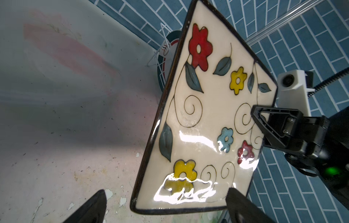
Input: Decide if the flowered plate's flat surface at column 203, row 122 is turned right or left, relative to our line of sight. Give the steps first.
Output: Normal (right, down, forward): x=0.53, y=0.09, z=-0.84
Result: Right
